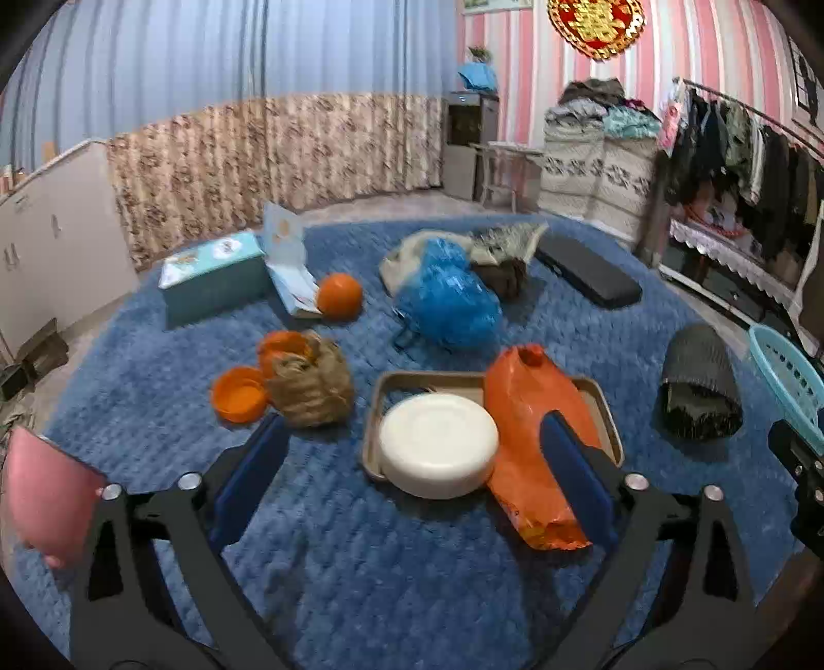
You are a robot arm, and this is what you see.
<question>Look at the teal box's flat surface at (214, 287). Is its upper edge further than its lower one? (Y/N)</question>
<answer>N</answer>
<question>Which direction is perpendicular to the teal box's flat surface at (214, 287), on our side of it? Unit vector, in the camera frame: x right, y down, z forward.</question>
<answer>(0.53, 0.55, -0.64)</answer>
